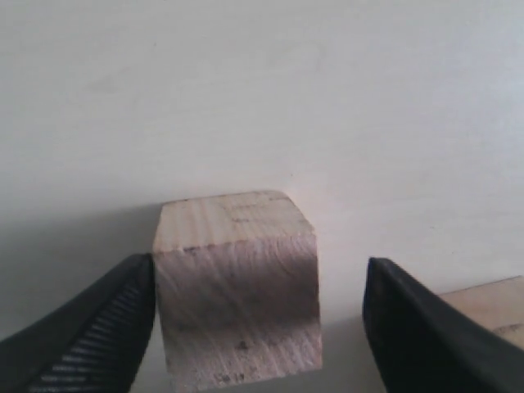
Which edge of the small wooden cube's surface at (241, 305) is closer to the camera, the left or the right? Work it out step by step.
Normal (right, down, forward): x=0.18, y=0.21, z=-0.96
Result: Left.
